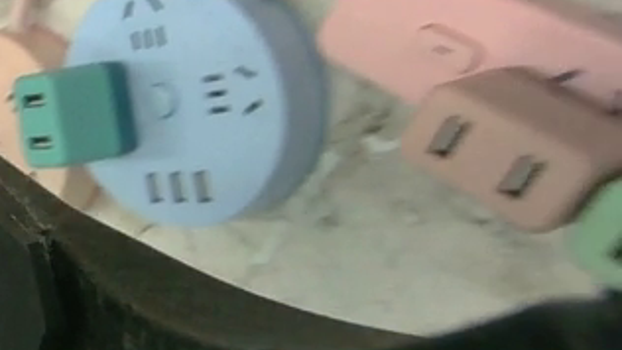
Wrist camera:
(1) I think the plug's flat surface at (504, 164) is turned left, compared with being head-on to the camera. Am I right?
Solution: yes
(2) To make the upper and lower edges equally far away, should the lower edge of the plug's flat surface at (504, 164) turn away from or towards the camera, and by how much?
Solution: turn it towards the camera by 13 degrees
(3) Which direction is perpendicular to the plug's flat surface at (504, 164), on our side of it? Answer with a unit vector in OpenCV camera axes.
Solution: x=-0.52, y=0.21, z=-0.83
